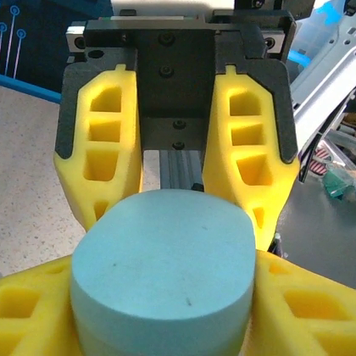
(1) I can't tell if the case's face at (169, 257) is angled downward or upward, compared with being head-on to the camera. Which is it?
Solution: upward
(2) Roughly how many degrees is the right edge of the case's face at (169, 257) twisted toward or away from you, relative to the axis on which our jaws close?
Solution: 3 degrees away from me
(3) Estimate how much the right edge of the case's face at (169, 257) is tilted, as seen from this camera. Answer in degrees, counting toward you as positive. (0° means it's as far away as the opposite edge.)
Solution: -4
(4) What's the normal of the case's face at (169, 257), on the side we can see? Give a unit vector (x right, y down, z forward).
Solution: [0.06, -0.86, -0.51]
